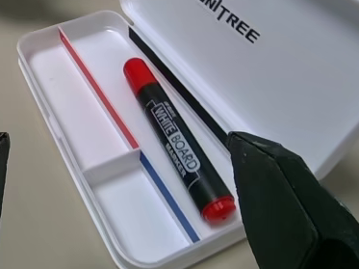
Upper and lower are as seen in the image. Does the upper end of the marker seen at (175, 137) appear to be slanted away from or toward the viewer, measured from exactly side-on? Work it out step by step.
Ends: upper (129, 59); lower (224, 220)
Axis, lower to upper (right, down, forward): x=-0.43, y=-0.72, z=0.55
Result: Away.
